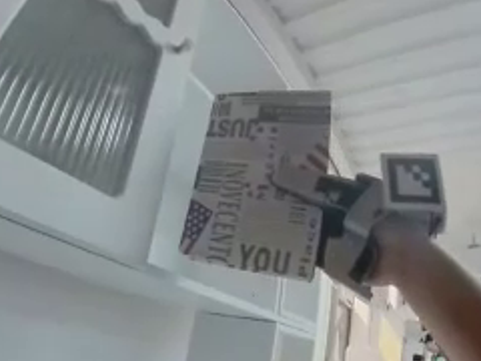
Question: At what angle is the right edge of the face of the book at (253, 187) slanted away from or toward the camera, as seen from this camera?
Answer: 10 degrees toward

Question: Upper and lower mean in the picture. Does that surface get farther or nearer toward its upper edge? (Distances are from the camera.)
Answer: Farther

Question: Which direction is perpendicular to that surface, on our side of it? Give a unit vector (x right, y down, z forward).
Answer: (-0.20, -0.42, -0.89)

